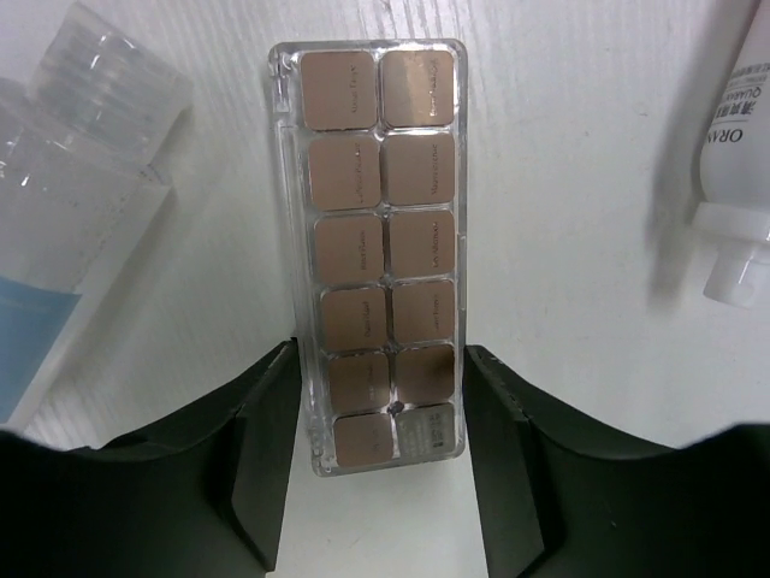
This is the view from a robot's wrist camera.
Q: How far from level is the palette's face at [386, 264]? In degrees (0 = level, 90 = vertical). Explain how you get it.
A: Normal (right, down, forward): (0.25, 0.28, -0.93)
Up: (0.18, 0.30, -0.94)
Result: 5 degrees
